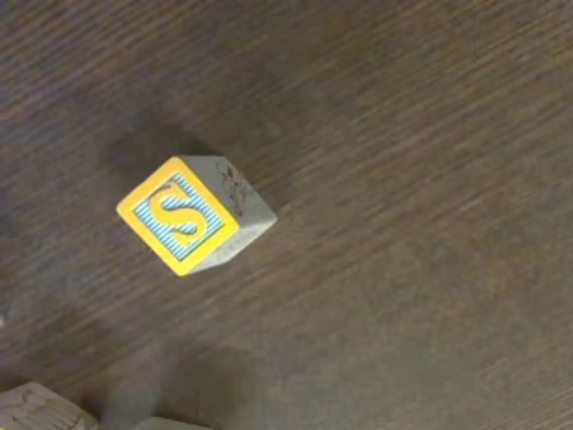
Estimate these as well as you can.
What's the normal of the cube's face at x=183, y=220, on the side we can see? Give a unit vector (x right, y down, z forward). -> (-0.37, 0.11, -0.92)
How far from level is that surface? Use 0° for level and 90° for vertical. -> 2°
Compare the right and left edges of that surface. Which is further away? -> Left
